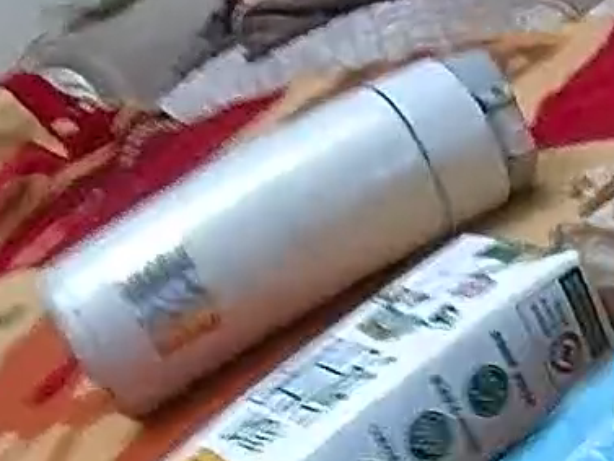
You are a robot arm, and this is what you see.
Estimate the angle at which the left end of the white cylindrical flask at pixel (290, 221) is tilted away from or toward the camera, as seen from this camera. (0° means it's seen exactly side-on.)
7 deg toward.
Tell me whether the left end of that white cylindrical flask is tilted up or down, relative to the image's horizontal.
Down.
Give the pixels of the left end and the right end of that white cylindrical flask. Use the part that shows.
(76, 362) and (517, 103)
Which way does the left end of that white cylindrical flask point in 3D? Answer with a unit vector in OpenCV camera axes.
(-0.86, 0.50, -0.12)
